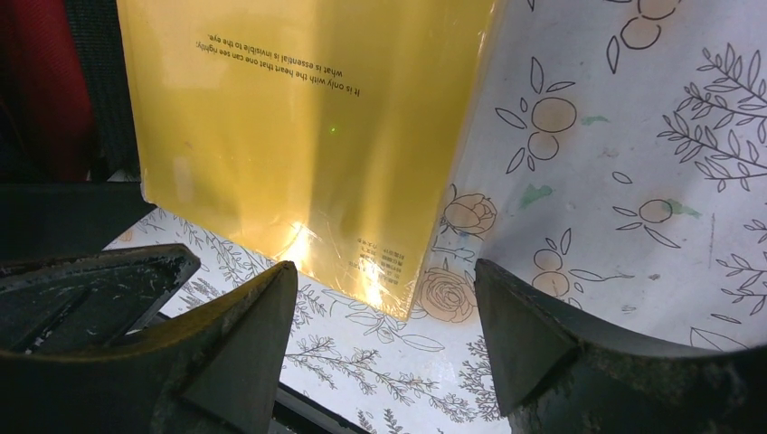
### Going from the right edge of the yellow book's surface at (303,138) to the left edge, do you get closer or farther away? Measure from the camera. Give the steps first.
Normal (right, down, forward): [-0.41, 0.40, -0.82]
Result: farther away

